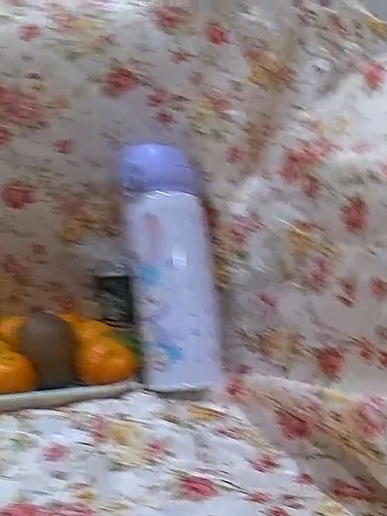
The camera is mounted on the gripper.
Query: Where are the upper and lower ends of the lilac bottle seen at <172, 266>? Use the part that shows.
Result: <154, 143> and <180, 391>
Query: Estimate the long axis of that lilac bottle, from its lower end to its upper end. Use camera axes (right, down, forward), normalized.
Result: (-0.07, -0.98, 0.16)
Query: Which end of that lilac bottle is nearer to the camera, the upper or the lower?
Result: the lower end
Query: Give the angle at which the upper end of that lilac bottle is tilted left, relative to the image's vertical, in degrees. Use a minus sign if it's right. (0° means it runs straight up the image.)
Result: 6
